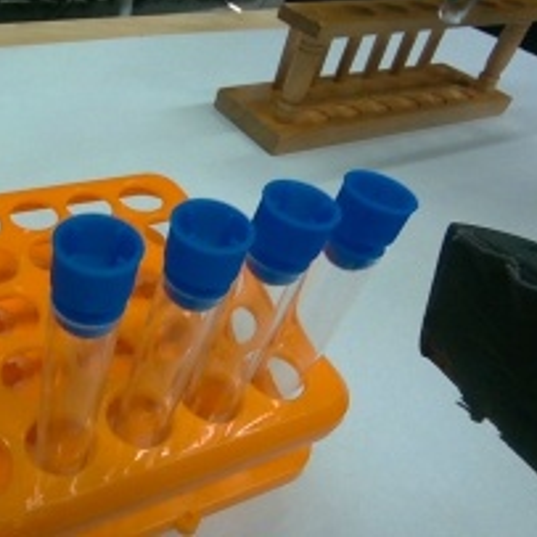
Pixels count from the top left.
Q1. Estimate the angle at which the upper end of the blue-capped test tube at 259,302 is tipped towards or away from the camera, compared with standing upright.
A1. 2 degrees towards the camera

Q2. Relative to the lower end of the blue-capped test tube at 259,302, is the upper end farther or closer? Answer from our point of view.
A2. closer

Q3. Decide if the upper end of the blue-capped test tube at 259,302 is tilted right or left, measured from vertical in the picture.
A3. right

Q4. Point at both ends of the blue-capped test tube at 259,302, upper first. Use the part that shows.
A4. 312,186 and 205,417

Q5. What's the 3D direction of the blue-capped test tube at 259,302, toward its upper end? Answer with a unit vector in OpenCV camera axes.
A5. (0.31, -0.69, -0.65)

